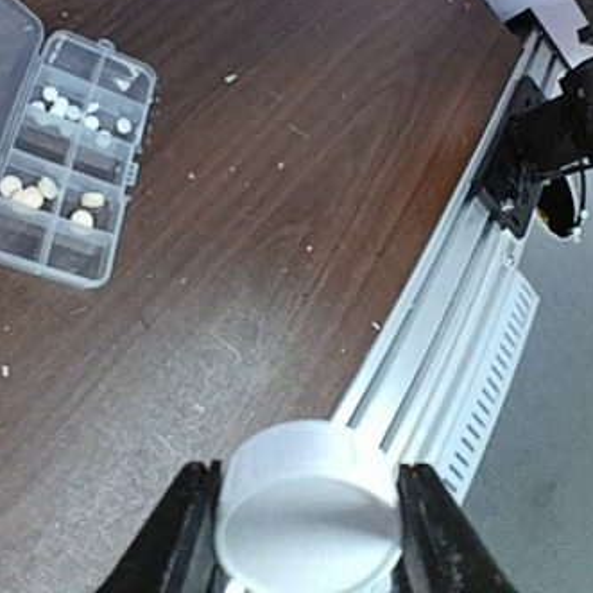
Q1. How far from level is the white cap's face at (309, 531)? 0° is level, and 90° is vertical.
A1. 45 degrees.

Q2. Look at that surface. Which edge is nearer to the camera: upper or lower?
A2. The upper edge.

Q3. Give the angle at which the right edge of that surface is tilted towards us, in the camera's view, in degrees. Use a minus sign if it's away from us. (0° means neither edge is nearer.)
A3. -3

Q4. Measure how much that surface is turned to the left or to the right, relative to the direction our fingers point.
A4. 2 degrees to the right.

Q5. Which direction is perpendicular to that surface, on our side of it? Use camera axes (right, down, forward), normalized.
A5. (0.02, 0.34, -0.94)

